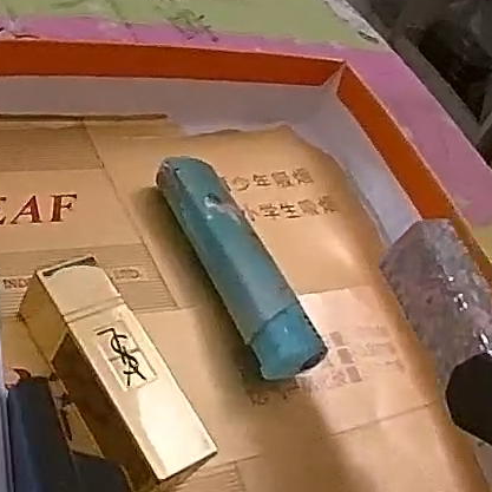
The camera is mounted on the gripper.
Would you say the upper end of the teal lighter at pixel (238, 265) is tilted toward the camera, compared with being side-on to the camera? no
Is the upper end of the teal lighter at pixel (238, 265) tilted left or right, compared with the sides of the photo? left
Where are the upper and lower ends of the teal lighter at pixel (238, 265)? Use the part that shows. (172, 155) and (298, 376)
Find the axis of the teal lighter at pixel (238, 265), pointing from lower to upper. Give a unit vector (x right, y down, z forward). (-0.46, -0.74, 0.49)
